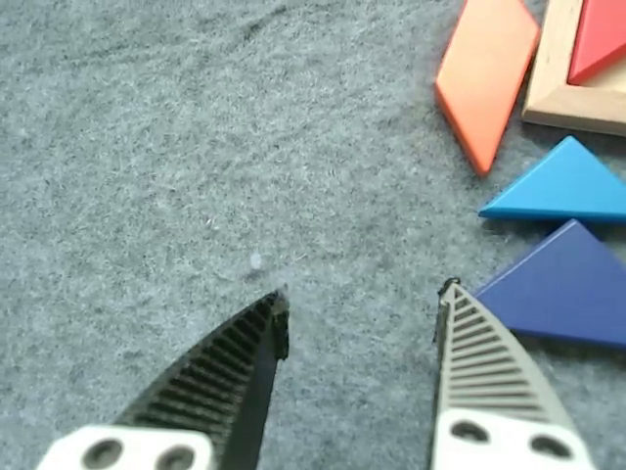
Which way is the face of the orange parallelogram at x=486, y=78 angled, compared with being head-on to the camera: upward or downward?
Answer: Upward.
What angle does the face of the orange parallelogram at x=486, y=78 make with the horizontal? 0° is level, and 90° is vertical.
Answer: 2°.
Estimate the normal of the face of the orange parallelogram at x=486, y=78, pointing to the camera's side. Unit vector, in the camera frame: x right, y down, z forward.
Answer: x=-0.22, y=-0.16, z=-0.96
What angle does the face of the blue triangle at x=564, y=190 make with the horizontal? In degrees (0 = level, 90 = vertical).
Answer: 1°.
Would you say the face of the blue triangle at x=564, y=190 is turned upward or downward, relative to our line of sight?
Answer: Upward.
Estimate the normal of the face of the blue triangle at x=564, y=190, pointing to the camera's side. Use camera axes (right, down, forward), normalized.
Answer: x=-0.25, y=-0.19, z=-0.95
